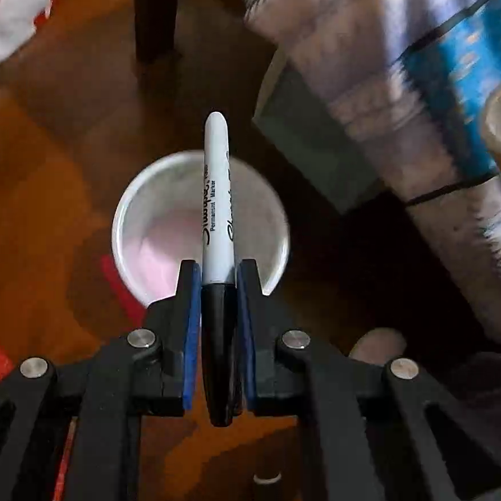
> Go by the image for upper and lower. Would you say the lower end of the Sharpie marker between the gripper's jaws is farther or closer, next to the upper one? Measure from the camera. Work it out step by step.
Ends: lower 221,425; upper 215,112
Axis, upper to lower (right, down, forward): [0.06, 0.91, -0.42]
Result: Closer
